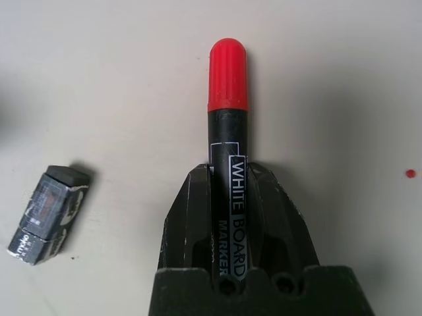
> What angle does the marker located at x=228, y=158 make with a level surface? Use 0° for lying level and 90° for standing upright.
1°
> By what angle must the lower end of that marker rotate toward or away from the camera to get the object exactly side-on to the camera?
Turn it away from the camera by 5°
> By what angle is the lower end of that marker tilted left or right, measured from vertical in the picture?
Right by 1°
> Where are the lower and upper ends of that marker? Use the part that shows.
x=229, y=279 and x=226, y=38
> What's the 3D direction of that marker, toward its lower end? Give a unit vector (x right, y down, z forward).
x=0.01, y=1.00, z=-0.08
